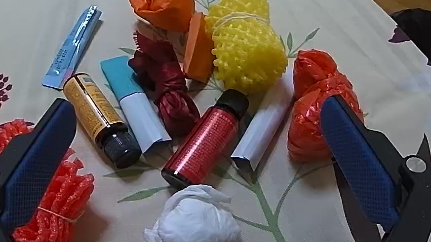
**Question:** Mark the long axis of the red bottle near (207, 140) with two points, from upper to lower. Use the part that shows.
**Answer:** (240, 92) and (172, 186)

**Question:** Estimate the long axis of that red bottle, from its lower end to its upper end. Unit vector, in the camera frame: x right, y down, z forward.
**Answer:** [0.50, -0.71, 0.49]

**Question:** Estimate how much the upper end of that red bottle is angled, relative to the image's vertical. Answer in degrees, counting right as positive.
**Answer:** 36

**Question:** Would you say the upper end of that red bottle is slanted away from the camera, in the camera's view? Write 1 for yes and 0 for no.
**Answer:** 1

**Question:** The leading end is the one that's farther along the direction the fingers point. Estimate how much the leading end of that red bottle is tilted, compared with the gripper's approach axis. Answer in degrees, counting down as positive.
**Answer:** -22

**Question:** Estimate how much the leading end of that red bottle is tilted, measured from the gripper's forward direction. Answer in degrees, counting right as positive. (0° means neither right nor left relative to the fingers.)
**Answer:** 35

